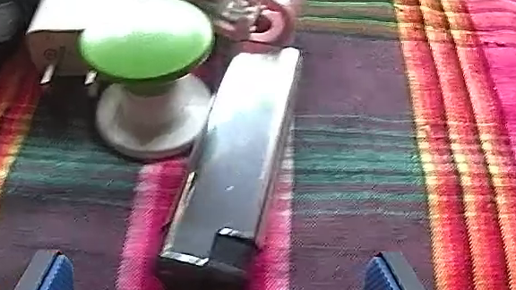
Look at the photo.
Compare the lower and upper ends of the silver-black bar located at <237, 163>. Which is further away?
Upper.
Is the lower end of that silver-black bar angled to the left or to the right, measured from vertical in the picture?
Left.
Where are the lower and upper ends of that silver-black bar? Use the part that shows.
<201, 286> and <270, 39>
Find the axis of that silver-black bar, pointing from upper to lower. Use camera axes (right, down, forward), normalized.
x=-0.19, y=0.74, z=-0.65
